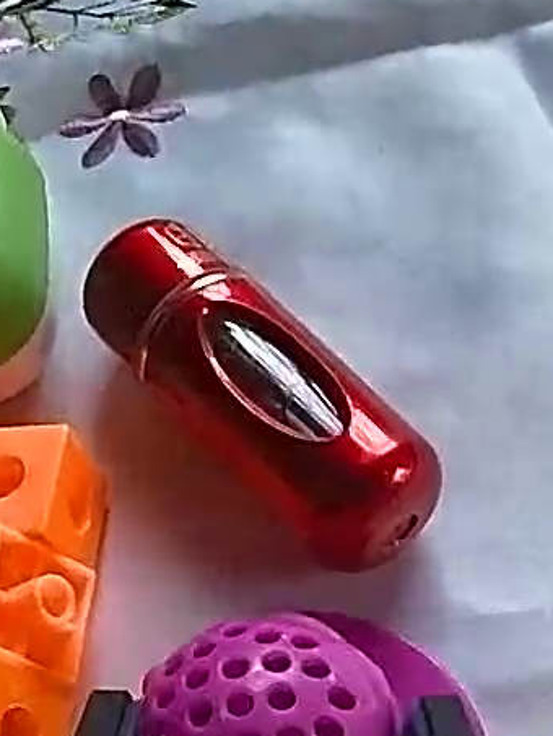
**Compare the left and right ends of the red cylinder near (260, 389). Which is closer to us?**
Right.

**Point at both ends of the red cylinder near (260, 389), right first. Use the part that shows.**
(411, 537) and (108, 243)

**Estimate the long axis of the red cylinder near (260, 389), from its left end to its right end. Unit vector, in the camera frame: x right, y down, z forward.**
x=0.65, y=0.62, z=-0.44

